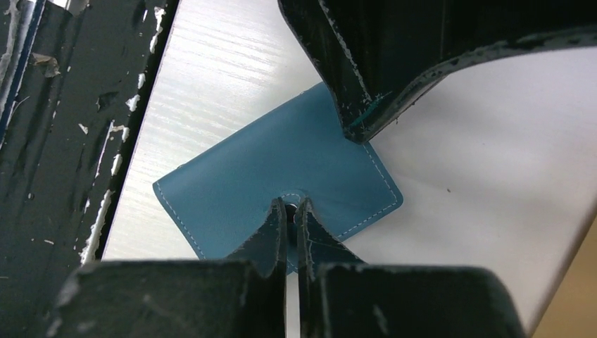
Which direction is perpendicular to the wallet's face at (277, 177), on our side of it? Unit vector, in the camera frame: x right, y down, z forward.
[0.08, 0.01, -1.00]

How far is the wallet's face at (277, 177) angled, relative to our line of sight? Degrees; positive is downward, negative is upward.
2

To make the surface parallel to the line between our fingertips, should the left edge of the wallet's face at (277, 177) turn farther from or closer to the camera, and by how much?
turn it 4 deg farther from the camera

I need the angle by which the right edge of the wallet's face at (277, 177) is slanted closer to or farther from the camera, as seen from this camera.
1 deg farther from the camera

